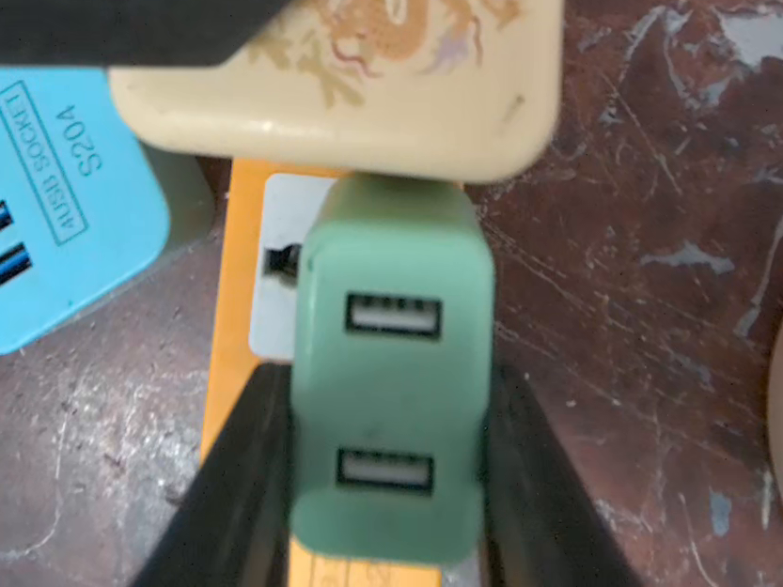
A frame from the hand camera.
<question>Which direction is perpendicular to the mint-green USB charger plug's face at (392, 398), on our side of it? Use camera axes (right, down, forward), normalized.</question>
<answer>x=-0.03, y=0.29, z=-0.96</answer>
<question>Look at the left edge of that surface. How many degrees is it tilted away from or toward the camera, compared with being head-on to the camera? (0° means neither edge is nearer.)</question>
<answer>2 degrees away from the camera</answer>
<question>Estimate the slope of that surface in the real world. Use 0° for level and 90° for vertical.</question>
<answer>5 degrees</answer>
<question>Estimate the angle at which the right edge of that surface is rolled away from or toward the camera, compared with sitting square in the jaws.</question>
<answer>2 degrees toward the camera</answer>
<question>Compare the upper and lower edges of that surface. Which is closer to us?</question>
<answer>The upper edge</answer>
